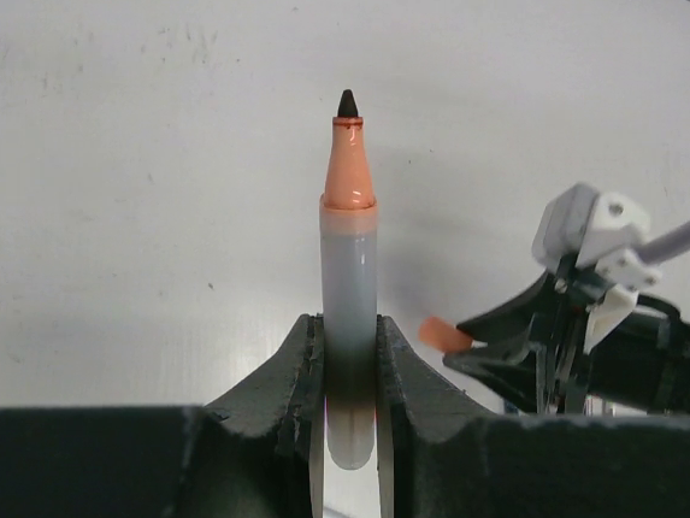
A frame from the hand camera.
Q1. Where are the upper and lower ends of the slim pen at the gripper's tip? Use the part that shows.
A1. <347, 90> and <349, 469>

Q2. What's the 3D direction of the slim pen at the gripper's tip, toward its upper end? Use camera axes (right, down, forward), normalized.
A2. [-0.01, -0.97, -0.26]

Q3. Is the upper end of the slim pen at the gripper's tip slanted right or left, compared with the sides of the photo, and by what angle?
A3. 0°.

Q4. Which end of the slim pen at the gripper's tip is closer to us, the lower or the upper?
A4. Upper.

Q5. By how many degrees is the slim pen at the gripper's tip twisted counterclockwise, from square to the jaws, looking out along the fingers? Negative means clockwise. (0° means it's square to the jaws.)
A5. 0

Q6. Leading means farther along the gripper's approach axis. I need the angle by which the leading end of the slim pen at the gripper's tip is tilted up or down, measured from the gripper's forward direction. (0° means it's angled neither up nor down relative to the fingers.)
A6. 56° up.

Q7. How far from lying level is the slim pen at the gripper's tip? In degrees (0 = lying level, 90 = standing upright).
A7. 24°.

